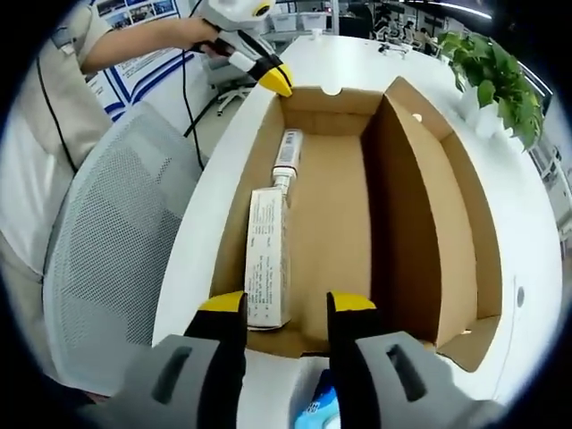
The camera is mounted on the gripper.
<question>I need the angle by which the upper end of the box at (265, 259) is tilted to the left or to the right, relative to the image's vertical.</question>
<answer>3° to the right</answer>
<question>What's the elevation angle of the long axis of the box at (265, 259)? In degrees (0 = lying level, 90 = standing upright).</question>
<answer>3°</answer>
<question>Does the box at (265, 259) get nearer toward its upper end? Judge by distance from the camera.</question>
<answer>nope</answer>
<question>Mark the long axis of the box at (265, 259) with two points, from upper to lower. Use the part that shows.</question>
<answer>(270, 187) and (263, 329)</answer>
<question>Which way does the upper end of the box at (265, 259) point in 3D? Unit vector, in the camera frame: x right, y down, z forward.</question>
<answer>x=0.01, y=-0.86, z=0.51</answer>
